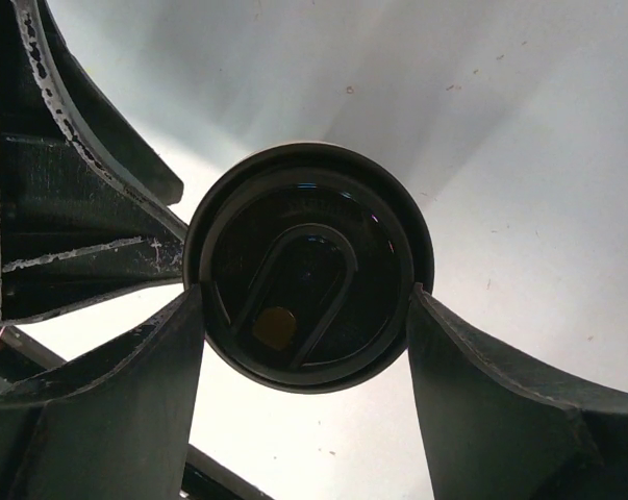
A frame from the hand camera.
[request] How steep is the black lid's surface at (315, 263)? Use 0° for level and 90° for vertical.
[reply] 5°
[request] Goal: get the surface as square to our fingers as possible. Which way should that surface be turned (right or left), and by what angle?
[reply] turn it right by 2°
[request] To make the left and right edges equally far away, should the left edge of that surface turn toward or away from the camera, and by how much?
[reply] turn it toward the camera by 1°
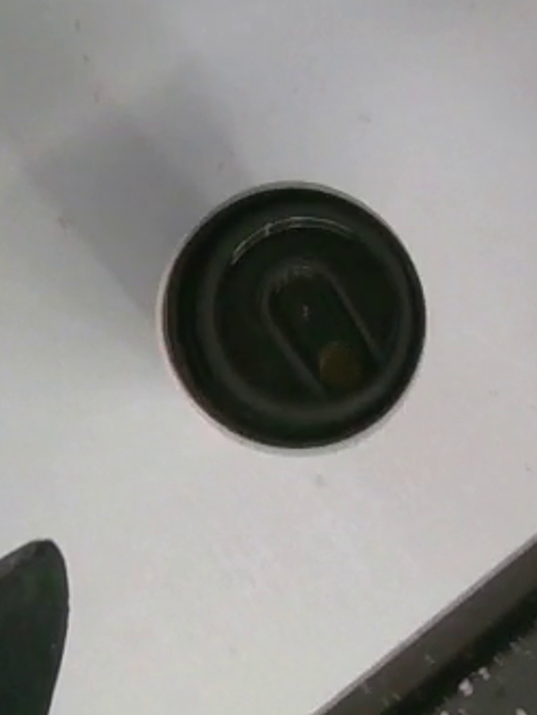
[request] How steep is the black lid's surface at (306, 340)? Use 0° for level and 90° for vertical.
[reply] 5°
